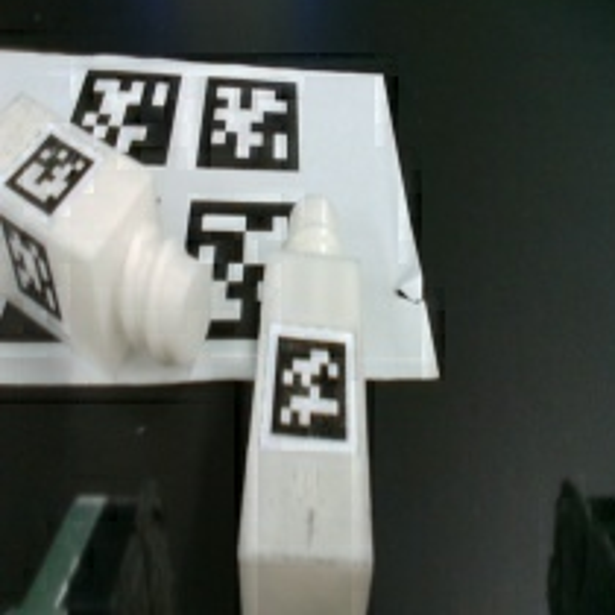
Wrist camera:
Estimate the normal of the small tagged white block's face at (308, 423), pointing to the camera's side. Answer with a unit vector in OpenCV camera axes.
(0.02, -0.72, -0.70)
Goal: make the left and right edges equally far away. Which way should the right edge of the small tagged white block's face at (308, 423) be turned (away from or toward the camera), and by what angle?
Turn it 1° toward the camera
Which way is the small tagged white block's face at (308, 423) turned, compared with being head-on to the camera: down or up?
Up
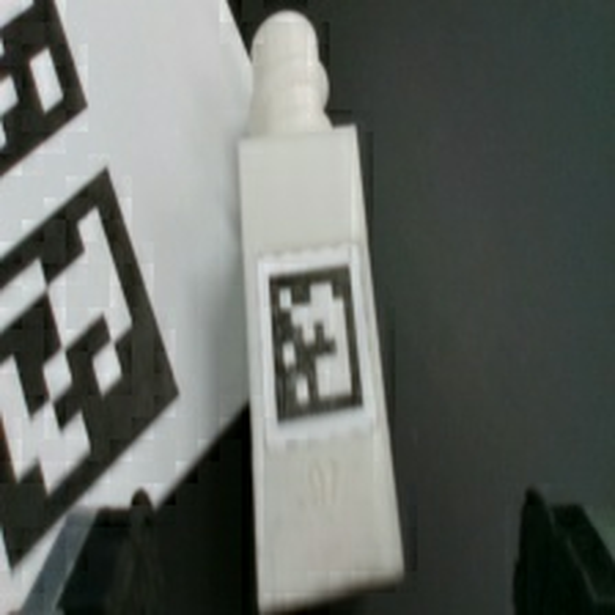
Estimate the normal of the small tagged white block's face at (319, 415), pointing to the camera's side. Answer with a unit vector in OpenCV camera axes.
(0.04, -0.39, -0.92)
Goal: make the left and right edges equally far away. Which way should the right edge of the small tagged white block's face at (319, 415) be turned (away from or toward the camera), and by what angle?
Turn it 4° toward the camera
